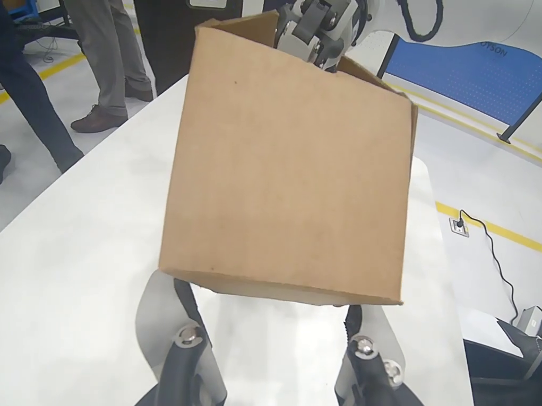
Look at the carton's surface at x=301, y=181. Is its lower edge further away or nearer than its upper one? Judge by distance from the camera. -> nearer
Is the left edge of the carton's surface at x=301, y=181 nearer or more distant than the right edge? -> nearer
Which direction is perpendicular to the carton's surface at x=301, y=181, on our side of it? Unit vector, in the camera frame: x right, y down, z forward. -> x=0.12, y=-0.38, z=-0.92
